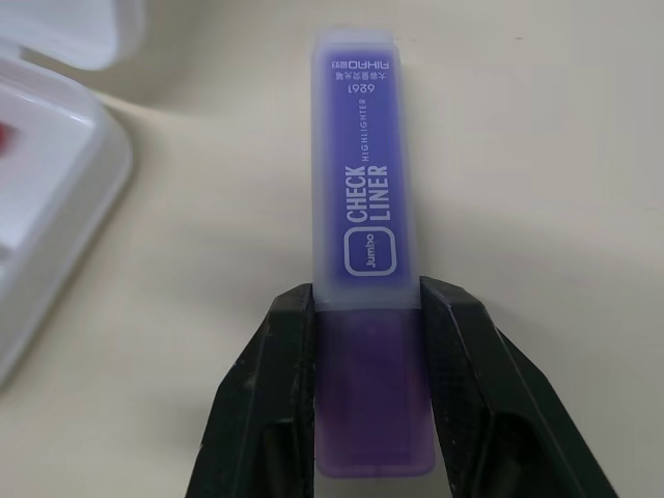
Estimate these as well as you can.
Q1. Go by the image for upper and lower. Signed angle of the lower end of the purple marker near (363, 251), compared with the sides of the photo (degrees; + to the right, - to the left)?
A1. 3

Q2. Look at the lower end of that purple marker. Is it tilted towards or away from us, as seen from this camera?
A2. towards

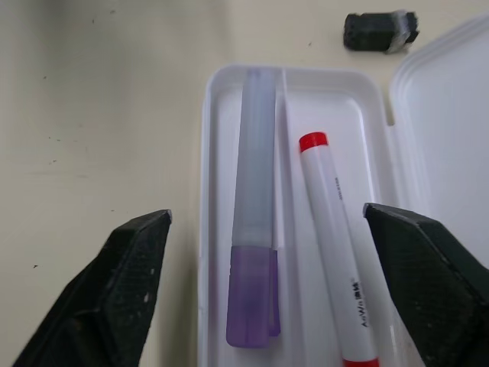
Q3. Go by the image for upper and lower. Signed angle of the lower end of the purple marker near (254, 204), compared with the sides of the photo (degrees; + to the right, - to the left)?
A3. -2

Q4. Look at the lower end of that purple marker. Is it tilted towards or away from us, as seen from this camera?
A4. towards

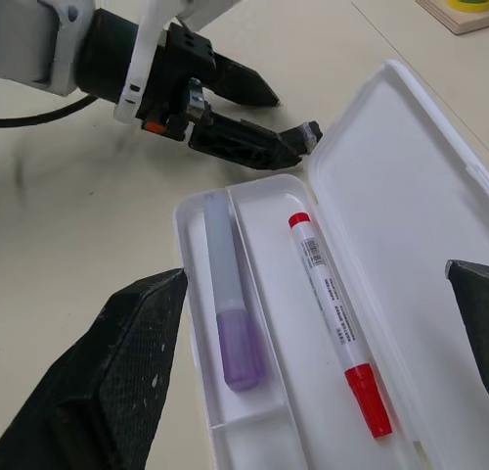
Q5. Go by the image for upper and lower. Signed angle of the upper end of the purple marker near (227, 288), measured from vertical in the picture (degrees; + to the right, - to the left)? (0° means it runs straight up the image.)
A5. -10

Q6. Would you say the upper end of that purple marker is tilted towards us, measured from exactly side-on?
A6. no

